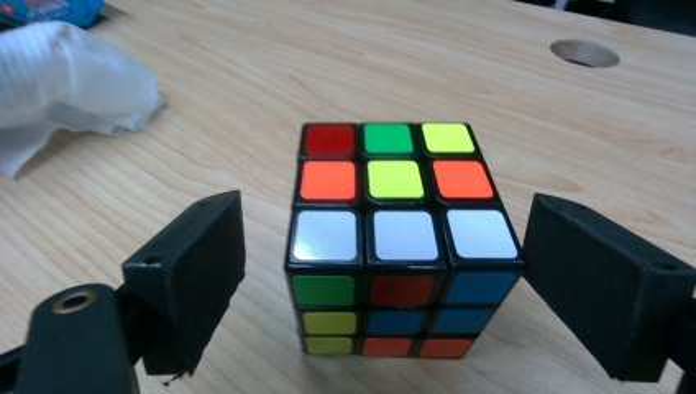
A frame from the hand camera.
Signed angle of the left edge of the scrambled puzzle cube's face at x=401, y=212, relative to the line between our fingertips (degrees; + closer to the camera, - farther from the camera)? 1
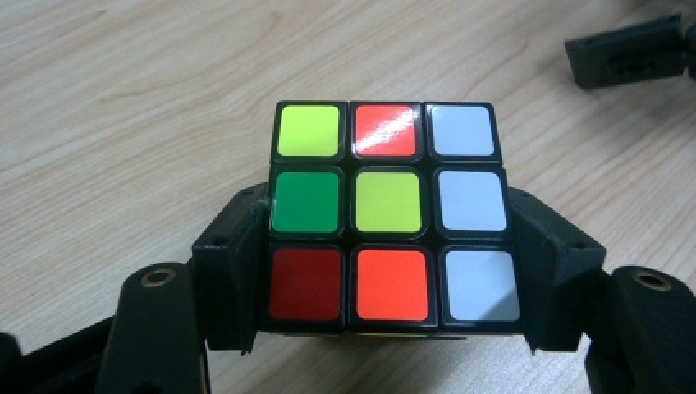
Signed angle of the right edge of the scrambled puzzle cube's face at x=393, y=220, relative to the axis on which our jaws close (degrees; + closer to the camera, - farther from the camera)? 1
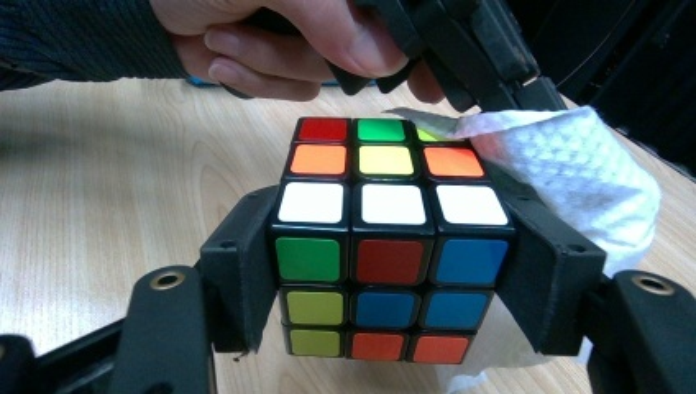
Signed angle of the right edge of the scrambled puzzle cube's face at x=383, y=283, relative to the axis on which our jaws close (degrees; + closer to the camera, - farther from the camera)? 1
